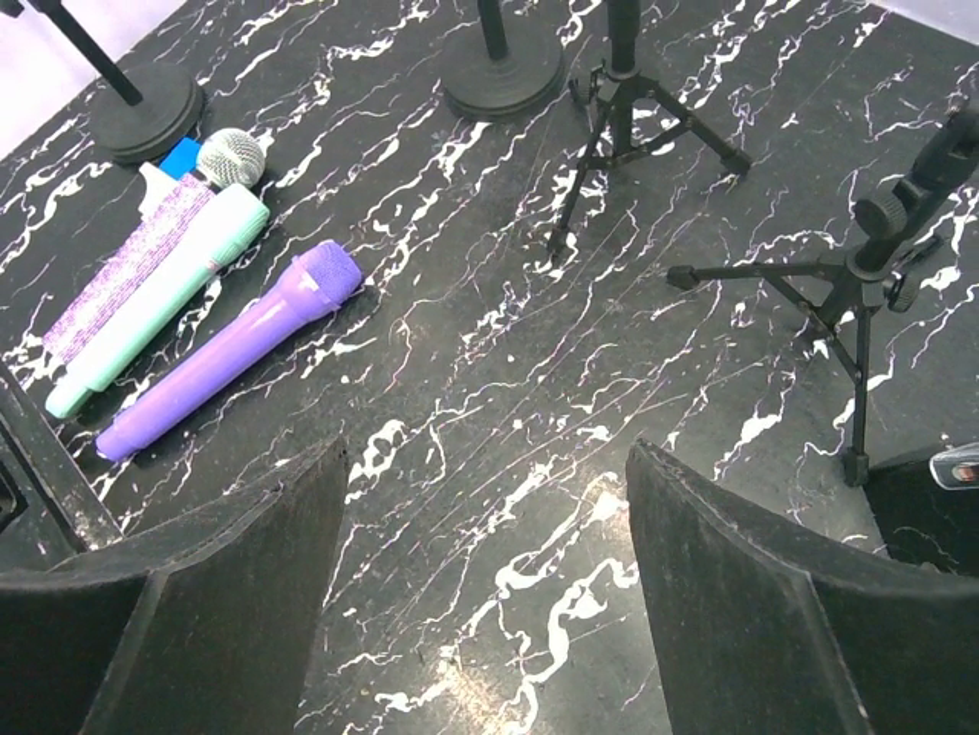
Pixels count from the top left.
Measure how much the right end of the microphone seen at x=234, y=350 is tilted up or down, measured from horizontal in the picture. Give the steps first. Ends: right x=349, y=256; left x=104, y=456
Result: up by 39 deg
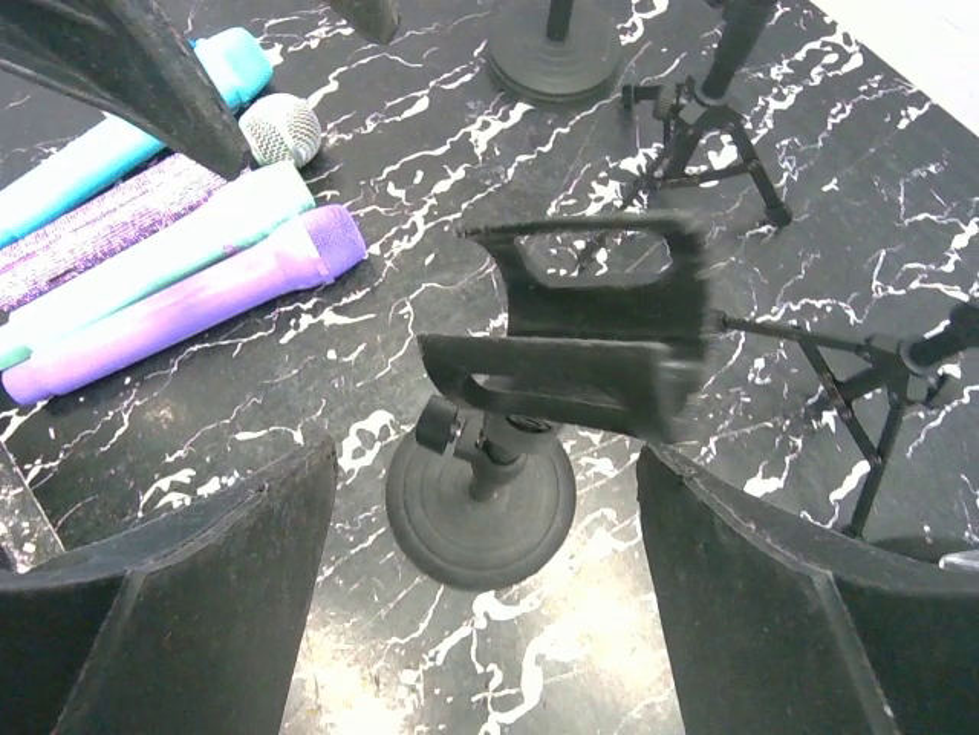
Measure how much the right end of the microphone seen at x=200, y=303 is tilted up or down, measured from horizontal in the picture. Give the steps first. Ends: right x=356, y=226; left x=11, y=396
Result: up by 26 deg
